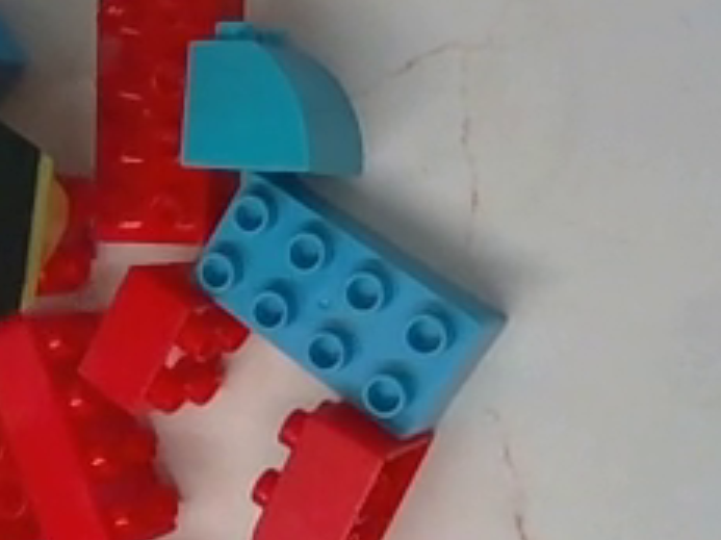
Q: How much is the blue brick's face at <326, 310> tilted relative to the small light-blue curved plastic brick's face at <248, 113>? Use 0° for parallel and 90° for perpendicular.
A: 0 deg
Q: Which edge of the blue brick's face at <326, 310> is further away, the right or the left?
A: the left edge
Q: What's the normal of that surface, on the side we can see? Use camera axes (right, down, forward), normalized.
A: (-0.34, 0.01, -0.94)
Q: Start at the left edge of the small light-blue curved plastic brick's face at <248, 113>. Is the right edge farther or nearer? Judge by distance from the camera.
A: nearer
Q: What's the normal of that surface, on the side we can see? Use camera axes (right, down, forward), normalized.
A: (-0.34, 0.01, -0.94)
